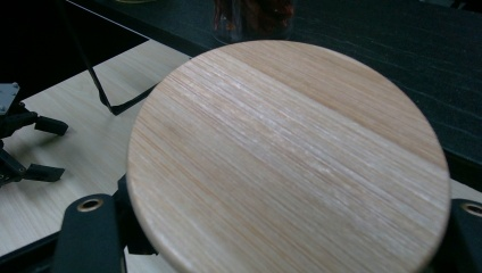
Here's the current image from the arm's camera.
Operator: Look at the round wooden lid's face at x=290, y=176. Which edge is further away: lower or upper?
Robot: upper
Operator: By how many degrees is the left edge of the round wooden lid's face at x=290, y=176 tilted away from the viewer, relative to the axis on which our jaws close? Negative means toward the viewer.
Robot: 1
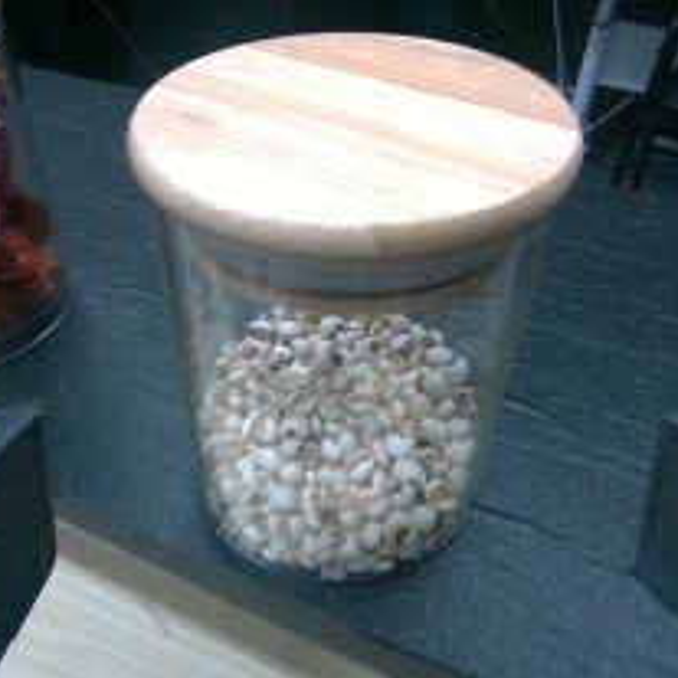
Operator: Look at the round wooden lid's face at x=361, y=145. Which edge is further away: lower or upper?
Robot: upper
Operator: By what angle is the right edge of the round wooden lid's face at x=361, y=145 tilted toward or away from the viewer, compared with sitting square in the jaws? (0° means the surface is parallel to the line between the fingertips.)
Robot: 2° toward
